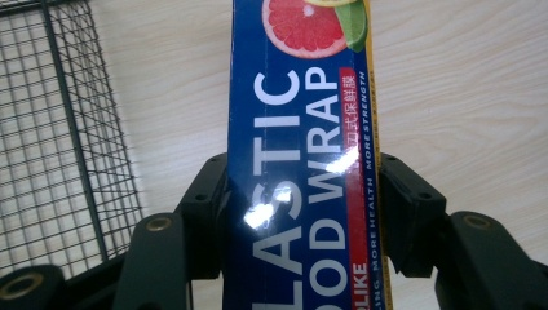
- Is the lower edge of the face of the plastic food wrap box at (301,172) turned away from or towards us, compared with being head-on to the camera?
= Towards.
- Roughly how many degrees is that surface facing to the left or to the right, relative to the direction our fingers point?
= 3° left.
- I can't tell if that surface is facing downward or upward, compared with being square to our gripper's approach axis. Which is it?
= Up.
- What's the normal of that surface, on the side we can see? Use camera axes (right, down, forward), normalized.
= x=-0.05, y=-0.21, z=-0.98
